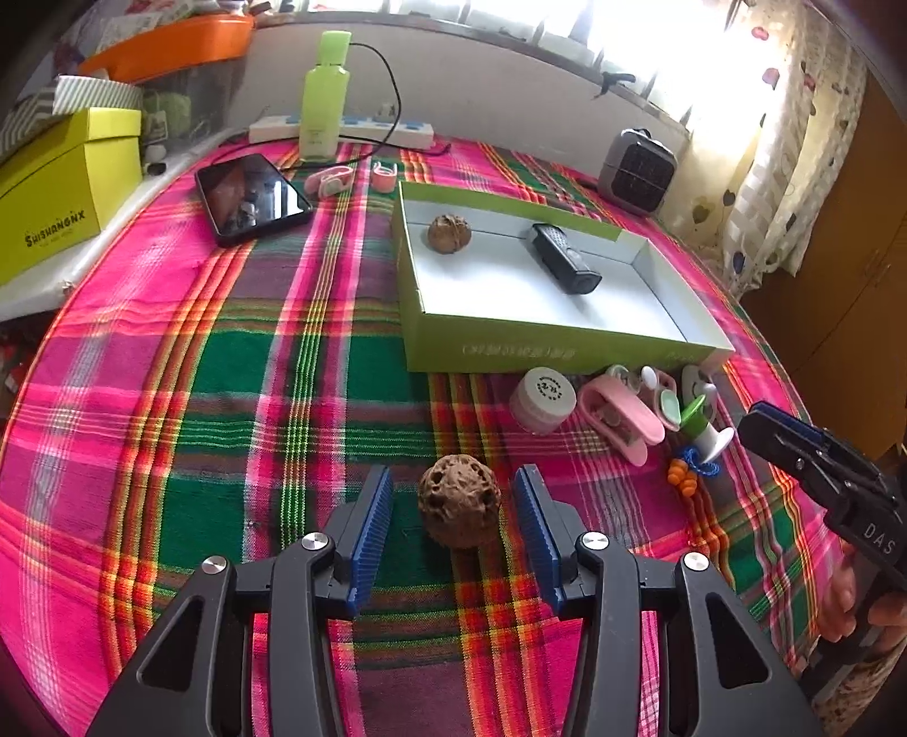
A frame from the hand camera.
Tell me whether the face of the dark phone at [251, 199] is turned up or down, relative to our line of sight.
up
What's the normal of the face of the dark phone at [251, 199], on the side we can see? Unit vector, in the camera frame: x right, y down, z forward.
[0.27, -0.58, -0.77]
